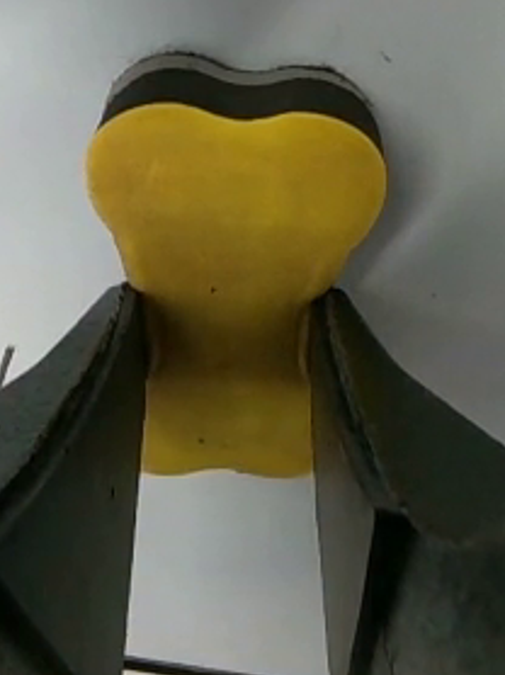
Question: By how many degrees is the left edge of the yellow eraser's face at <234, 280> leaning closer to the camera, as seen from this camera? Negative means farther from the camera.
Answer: -5

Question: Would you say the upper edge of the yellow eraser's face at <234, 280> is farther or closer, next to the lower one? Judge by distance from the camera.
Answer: Closer.

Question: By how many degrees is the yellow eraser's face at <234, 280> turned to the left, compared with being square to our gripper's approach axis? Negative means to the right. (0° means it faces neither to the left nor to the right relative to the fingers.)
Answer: 2

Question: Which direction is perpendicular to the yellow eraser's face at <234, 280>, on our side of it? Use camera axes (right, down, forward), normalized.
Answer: [-0.05, 0.54, -0.84]

